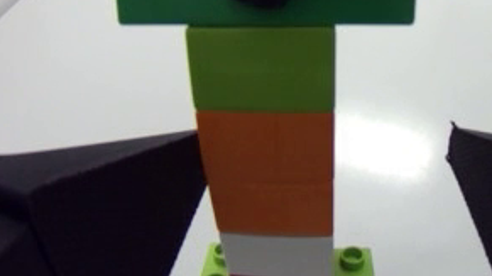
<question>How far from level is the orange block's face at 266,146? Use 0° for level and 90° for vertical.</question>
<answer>62°</answer>
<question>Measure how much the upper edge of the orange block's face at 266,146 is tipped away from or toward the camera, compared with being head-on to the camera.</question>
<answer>toward by 32°</answer>
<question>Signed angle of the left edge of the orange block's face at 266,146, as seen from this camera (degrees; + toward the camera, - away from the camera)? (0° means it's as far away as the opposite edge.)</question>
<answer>-9</answer>
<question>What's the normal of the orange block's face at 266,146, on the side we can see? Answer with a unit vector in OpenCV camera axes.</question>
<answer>x=-0.18, y=0.51, z=-0.84</answer>
